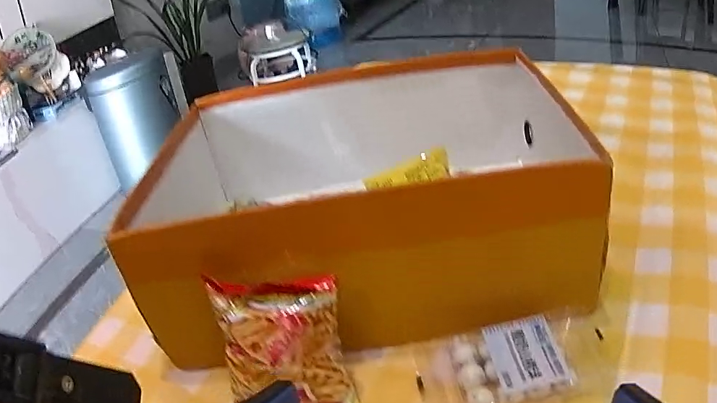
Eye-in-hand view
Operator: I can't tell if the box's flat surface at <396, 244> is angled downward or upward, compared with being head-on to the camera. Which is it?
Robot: down
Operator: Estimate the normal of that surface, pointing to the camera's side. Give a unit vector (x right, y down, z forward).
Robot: [-0.01, 0.50, -0.86]
